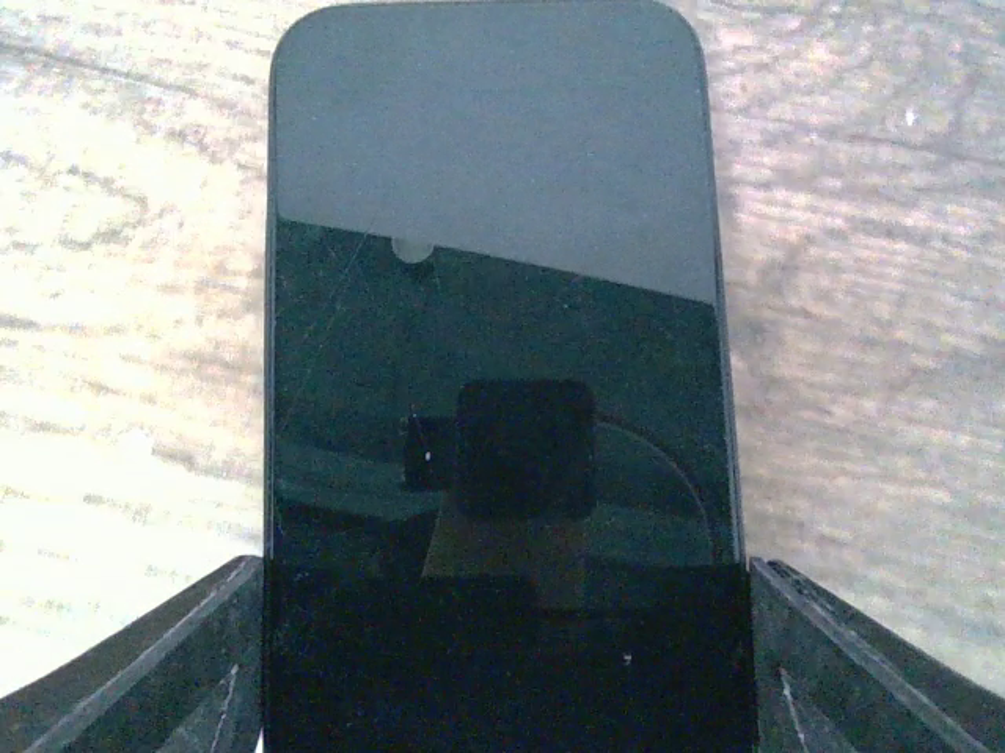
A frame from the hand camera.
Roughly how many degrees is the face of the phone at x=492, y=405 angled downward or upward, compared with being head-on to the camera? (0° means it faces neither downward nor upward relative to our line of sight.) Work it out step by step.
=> Normal (right, down, forward): [0.02, -0.10, -1.00]
Result: up by 3 degrees
